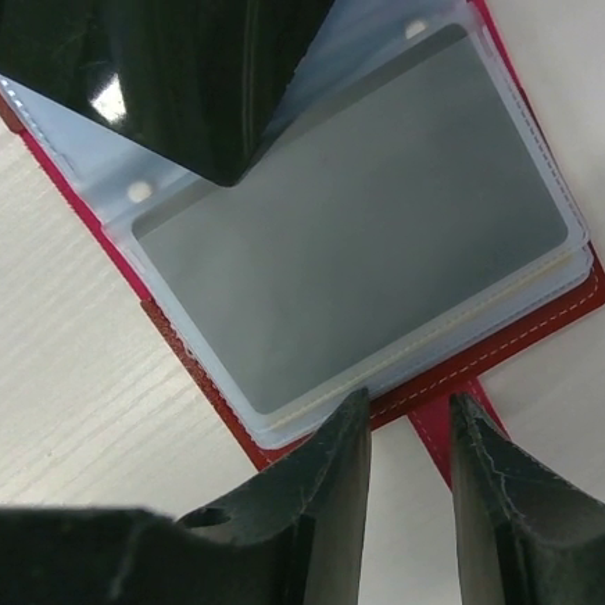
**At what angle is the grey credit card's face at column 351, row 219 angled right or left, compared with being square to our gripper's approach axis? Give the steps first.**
Normal (right, down, forward): [-0.08, 0.22, -0.97]
Fingers: [0.12, -0.74, 0.66]
Result: right by 7°

